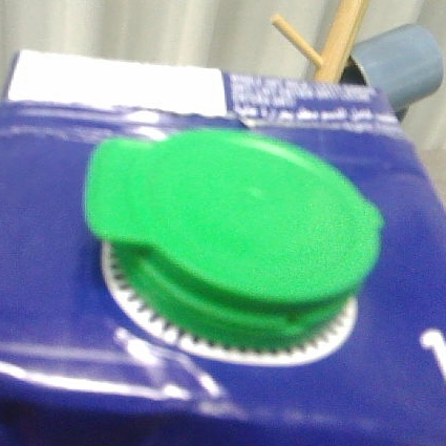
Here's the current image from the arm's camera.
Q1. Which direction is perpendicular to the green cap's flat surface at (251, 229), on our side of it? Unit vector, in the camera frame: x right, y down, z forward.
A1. x=0.26, y=-0.63, z=-0.73

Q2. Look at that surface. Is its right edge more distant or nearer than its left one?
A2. More distant.

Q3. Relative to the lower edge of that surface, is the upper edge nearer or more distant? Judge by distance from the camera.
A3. More distant.

